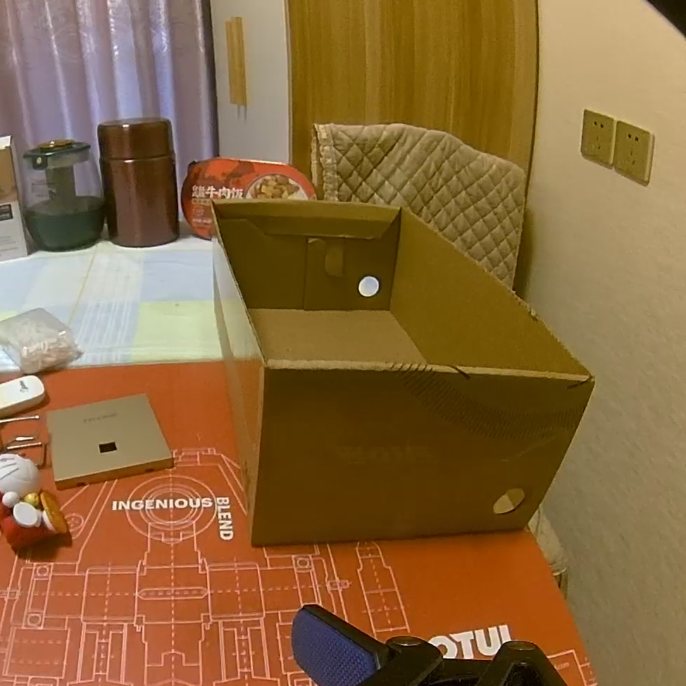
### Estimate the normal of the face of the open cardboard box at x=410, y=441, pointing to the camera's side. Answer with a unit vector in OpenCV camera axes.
x=0.26, y=0.48, z=-0.84

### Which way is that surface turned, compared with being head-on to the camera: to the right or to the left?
Right.

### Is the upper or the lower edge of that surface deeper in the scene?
Lower.

